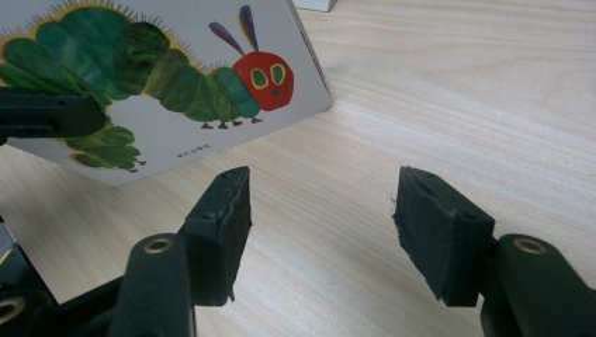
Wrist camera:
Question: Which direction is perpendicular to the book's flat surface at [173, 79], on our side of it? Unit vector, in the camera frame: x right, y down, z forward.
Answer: [0.15, 0.85, -0.50]

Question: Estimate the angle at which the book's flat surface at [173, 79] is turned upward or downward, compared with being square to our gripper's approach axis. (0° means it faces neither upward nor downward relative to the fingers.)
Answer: downward by 42°

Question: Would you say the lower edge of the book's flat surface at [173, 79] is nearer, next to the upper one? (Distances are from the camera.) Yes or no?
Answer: no

